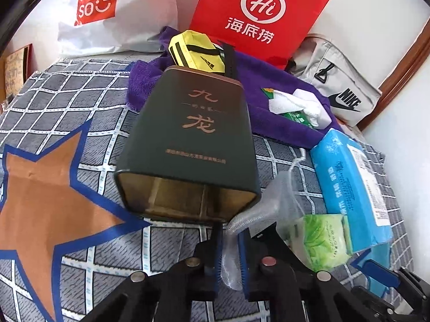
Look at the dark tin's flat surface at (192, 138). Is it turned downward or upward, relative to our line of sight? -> Upward
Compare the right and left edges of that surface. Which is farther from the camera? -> The right edge
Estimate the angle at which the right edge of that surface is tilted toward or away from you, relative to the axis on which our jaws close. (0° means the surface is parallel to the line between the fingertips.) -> 20 deg away from me
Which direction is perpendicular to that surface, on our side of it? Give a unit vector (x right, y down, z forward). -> [0.29, -0.57, -0.77]
